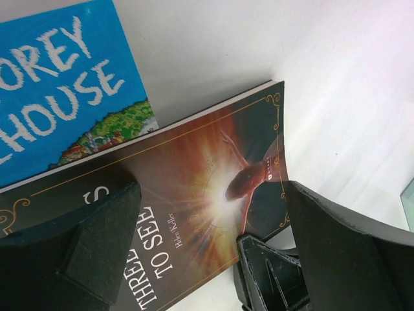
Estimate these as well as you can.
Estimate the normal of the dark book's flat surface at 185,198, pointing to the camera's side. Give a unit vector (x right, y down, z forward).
x=0.54, y=0.34, z=-0.77

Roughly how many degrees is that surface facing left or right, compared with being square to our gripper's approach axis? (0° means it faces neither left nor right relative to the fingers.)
right by 37 degrees

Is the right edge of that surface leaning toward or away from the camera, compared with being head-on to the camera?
away from the camera

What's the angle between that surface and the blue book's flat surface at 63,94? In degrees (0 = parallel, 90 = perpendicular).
3 degrees

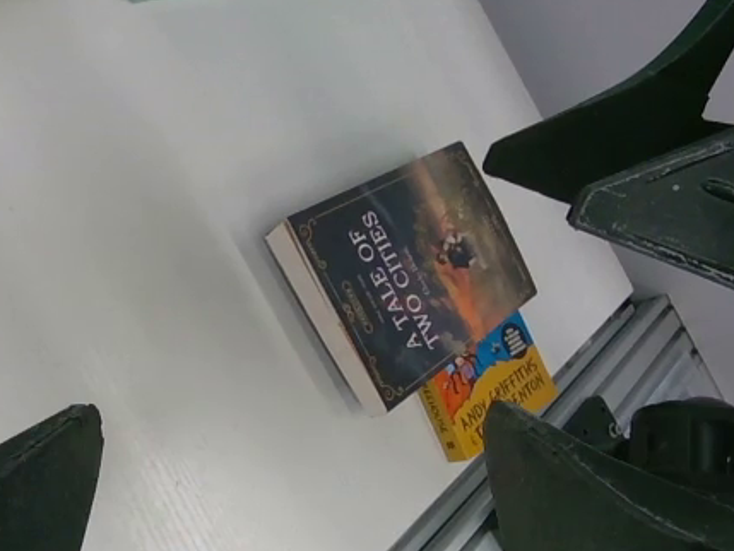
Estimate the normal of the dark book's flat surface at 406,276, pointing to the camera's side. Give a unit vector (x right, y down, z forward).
x=0.63, y=-0.29, z=-0.72

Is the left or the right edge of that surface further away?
the right edge

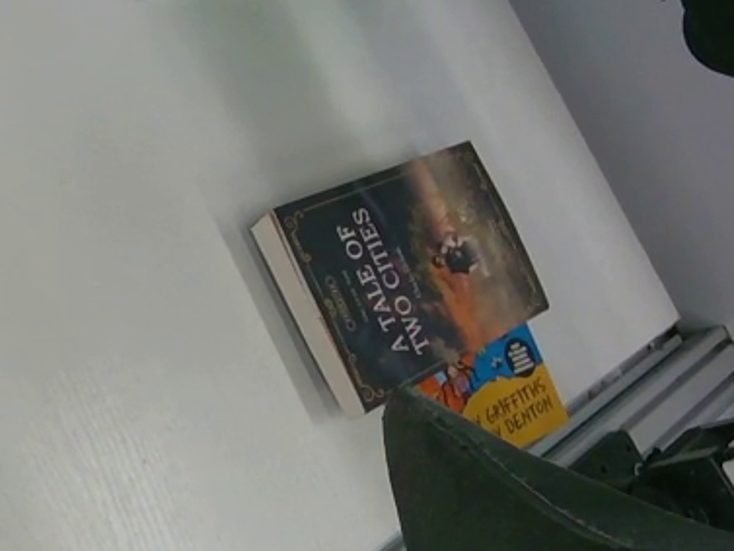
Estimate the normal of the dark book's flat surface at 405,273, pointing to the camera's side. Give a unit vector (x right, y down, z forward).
x=0.62, y=-0.28, z=-0.73

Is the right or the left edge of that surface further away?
the right edge

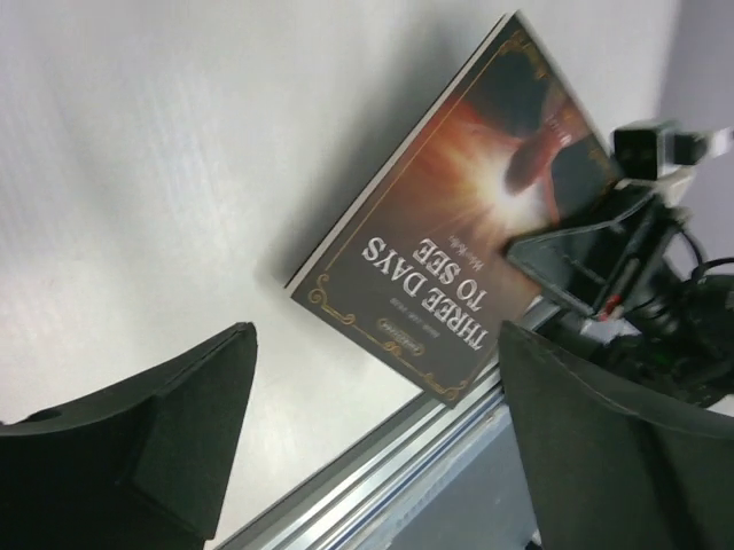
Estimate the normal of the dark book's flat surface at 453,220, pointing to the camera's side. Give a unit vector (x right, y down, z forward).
x=0.40, y=0.26, z=-0.88

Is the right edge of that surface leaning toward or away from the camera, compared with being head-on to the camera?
away from the camera

